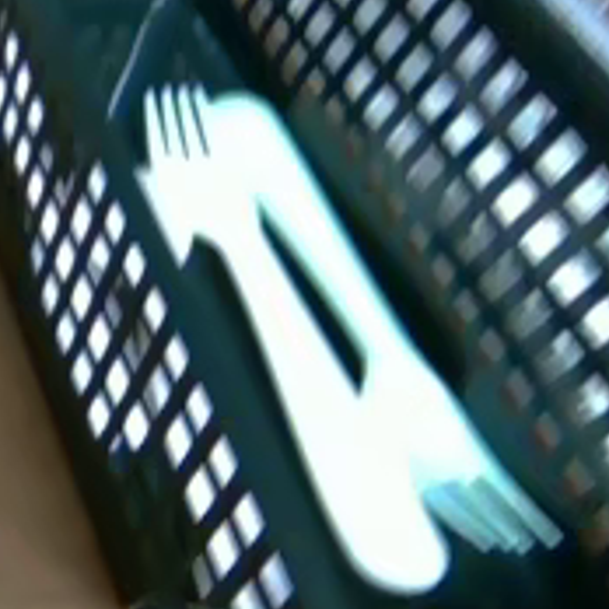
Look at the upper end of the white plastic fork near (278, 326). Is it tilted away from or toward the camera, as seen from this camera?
away

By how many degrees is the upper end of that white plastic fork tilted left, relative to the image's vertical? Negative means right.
30

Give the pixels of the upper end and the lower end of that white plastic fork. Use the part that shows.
(144, 94) and (429, 589)

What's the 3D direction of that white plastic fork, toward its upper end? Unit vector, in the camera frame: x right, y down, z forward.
(-0.40, -0.80, 0.45)

